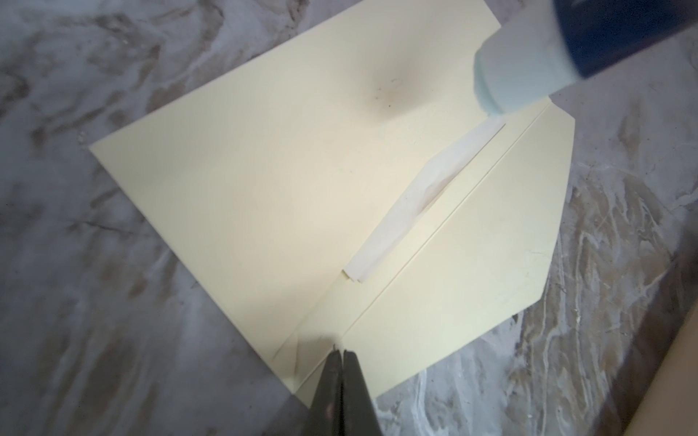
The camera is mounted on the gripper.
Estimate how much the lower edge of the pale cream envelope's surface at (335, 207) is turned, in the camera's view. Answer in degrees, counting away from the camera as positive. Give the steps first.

Normal (right, down, forward): [0.31, -0.19, -0.93]
Result: -14

